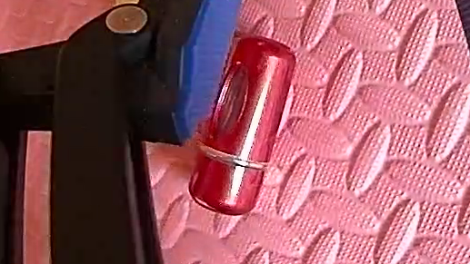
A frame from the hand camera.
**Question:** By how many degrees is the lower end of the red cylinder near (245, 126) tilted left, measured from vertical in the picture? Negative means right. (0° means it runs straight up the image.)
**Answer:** 17

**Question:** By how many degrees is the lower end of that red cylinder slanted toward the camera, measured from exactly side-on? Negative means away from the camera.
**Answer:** -6

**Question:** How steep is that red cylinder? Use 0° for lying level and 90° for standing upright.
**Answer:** 0°

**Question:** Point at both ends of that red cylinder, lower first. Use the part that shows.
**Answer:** (218, 213) and (272, 38)

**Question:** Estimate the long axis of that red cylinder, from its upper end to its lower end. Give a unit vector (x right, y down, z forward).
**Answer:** (-0.29, 0.95, 0.12)

